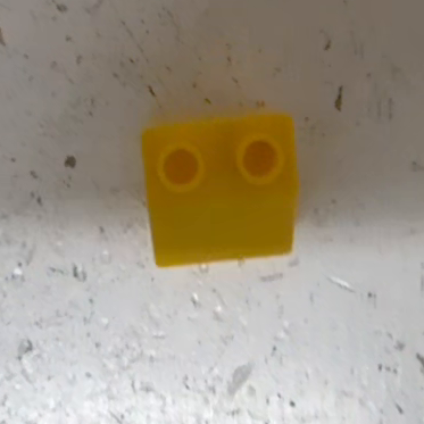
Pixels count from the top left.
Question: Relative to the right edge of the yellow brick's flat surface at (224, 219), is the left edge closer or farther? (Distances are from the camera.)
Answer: closer

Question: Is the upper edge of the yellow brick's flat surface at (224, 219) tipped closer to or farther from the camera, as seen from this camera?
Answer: closer to the camera

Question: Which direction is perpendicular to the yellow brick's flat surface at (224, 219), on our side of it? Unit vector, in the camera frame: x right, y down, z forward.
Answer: (0.17, 0.78, -0.60)

